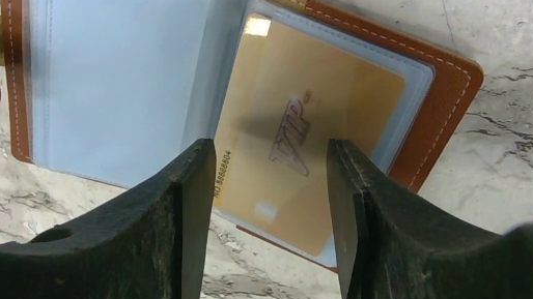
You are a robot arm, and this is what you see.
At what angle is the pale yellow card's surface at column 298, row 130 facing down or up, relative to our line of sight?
down by 31 degrees
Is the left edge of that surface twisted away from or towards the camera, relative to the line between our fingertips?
away
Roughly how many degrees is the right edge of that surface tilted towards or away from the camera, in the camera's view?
towards by 13 degrees
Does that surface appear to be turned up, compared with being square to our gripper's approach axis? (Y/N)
Y
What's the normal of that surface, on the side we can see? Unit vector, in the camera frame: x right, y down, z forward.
(-0.25, 0.53, -0.81)
